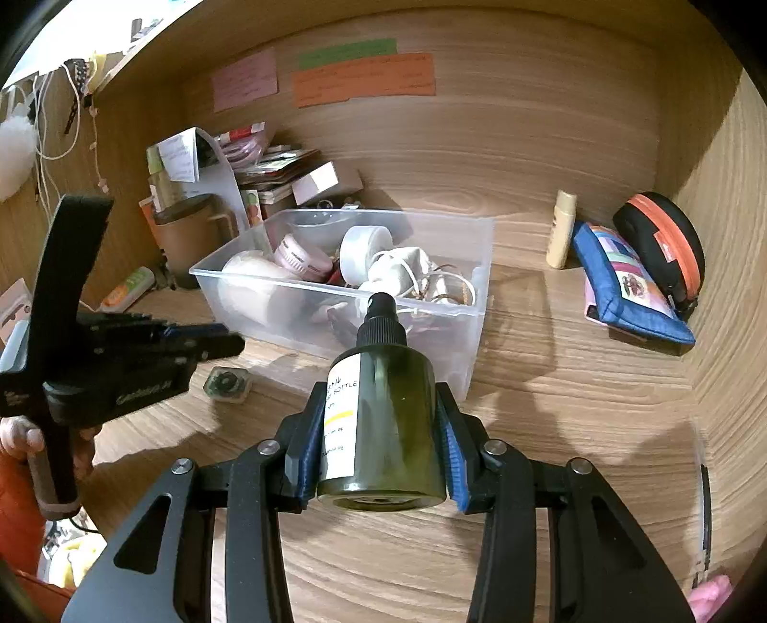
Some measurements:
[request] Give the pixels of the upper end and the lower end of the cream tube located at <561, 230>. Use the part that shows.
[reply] <567, 191> and <554, 268>
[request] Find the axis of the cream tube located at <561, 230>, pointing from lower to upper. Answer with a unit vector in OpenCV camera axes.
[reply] [-0.08, -0.79, -0.61]
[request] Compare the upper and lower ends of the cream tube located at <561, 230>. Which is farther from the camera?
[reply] the lower end
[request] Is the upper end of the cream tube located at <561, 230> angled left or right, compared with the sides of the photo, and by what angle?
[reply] 10 degrees right
